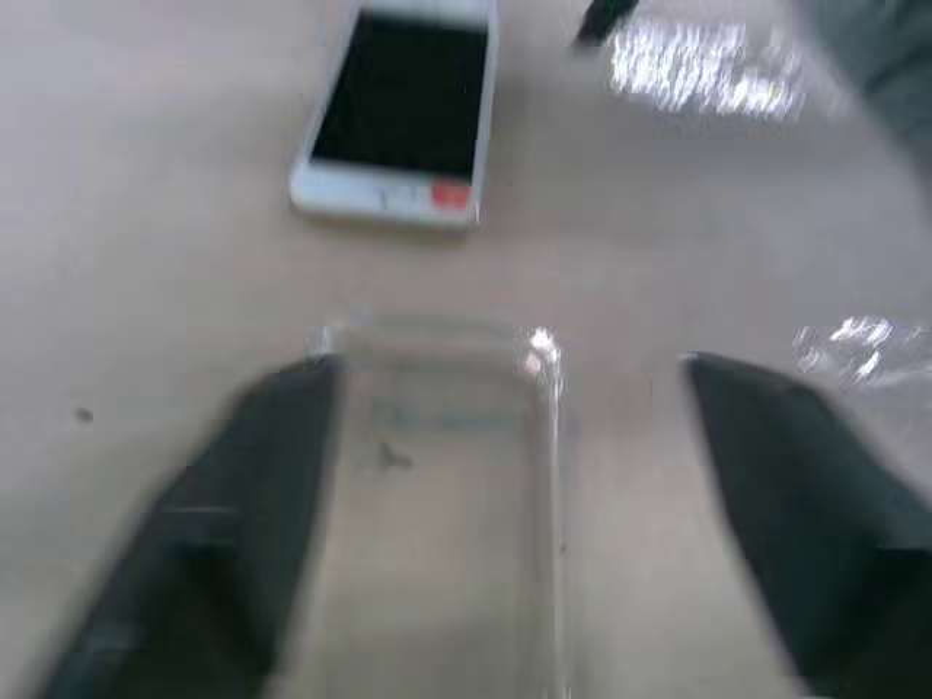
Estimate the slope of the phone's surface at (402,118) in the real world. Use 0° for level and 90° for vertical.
1 degree.
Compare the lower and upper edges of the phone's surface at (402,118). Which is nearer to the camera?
Lower.
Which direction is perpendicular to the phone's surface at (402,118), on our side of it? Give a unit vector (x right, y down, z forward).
(0.08, -0.49, -0.87)
